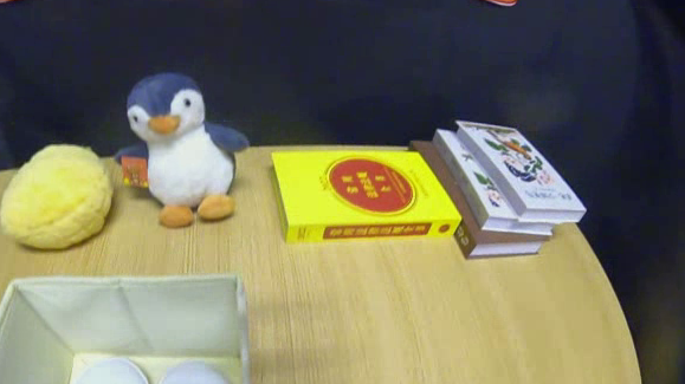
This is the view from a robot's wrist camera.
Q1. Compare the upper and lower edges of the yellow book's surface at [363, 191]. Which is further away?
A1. Upper

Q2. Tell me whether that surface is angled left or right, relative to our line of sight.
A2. Right

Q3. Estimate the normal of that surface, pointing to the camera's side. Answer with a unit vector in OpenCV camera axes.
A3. x=0.18, y=-0.76, z=-0.63

